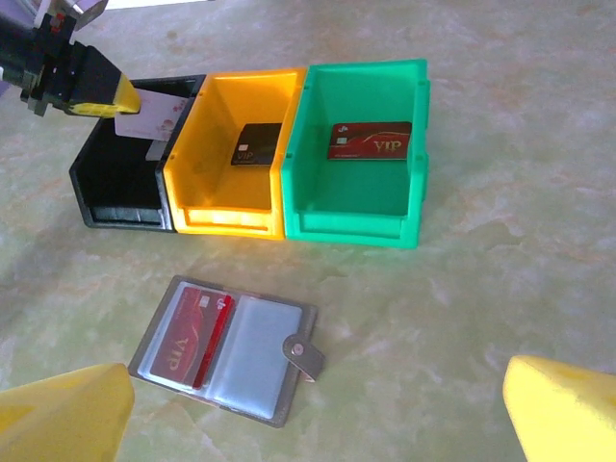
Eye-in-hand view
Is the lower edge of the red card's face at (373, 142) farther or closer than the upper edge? closer
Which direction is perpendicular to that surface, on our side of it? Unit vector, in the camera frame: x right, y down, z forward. x=-0.21, y=-0.47, z=-0.86
